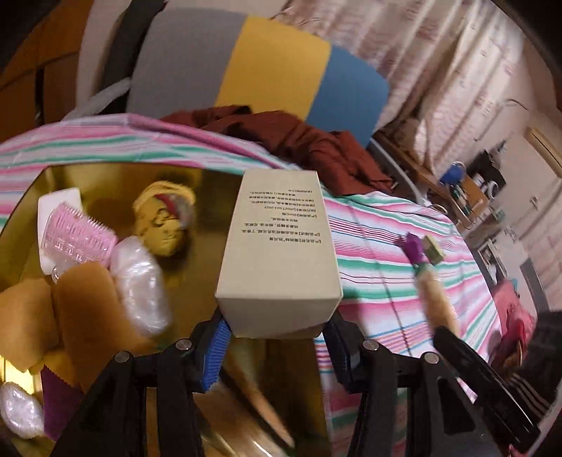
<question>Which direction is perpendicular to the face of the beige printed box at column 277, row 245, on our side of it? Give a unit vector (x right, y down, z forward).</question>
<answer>x=0.09, y=-0.68, z=-0.73</answer>
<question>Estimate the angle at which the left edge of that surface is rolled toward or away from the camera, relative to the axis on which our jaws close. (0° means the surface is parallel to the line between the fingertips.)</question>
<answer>Toward by 3 deg.</answer>
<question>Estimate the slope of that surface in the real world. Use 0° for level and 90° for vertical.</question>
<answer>17 deg.</answer>
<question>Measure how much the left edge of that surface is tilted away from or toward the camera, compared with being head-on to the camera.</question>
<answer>Toward by 6 deg.</answer>
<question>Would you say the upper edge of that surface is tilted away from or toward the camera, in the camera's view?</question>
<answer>Away.</answer>
